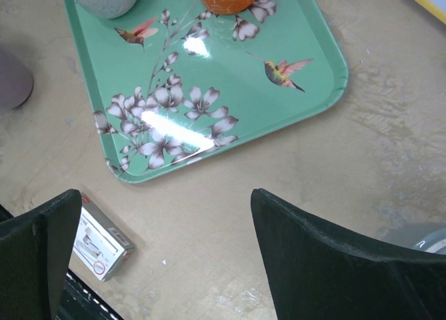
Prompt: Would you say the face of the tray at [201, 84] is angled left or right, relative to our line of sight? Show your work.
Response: Normal (right, down, forward): [-0.16, -0.12, -0.98]
Result: left

